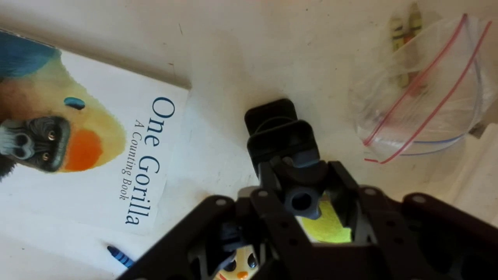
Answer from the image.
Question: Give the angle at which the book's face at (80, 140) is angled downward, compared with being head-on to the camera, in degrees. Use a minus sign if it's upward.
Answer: 26

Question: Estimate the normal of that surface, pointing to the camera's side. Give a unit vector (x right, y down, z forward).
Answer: [0.07, 0.41, -0.91]

